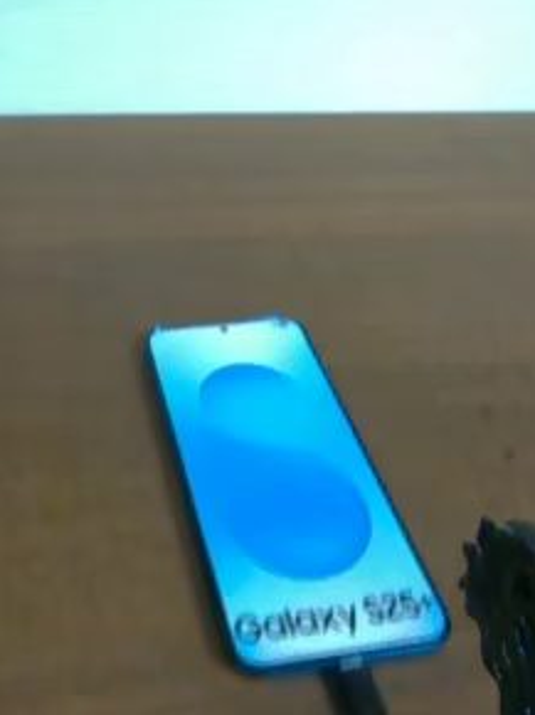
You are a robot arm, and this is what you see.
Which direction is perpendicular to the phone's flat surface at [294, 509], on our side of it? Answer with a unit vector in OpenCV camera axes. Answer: (0.15, -0.71, -0.69)
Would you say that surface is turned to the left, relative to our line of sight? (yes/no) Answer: No.
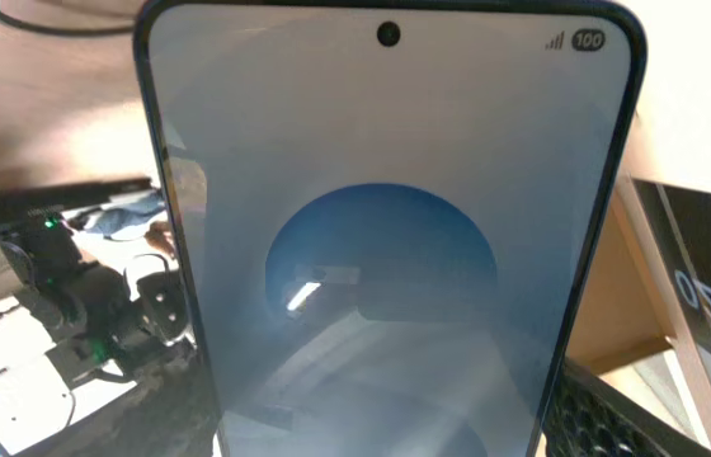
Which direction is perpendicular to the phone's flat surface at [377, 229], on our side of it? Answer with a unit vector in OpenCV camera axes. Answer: (-0.10, 0.42, -0.90)
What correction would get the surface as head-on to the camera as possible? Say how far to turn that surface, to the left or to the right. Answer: Turn it 3° right.
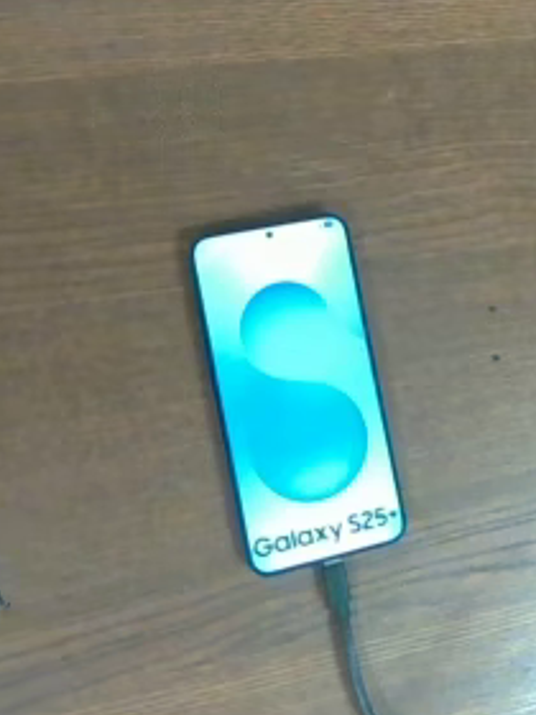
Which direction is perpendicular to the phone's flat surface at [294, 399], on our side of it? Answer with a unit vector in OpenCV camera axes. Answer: (0.08, 0.02, -1.00)
